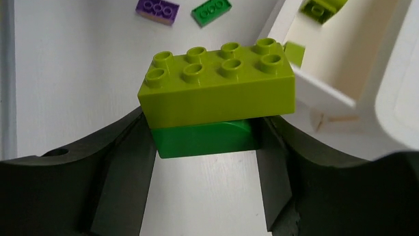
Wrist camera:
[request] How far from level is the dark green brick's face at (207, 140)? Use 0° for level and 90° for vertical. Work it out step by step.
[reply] Normal (right, down, forward): (0.00, 0.70, -0.71)
Up: (0.13, -0.06, -0.99)
Result: 48°
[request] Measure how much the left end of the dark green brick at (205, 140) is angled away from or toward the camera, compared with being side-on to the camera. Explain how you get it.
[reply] Ends: left (151, 145); right (258, 135)
Axis, right to left (right, down, forward): (-0.99, 0.10, 0.09)
Result: 7° away
